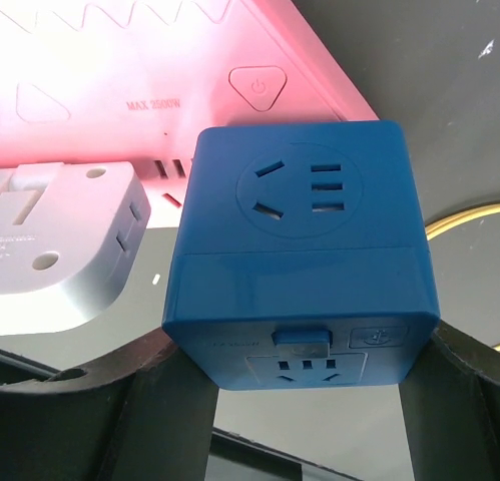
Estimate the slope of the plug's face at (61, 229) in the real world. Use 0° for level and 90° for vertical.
81°

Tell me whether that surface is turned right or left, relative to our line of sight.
left

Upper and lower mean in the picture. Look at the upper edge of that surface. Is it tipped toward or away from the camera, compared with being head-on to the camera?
away

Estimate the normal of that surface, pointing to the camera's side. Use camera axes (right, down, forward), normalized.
[-0.15, -0.69, -0.71]

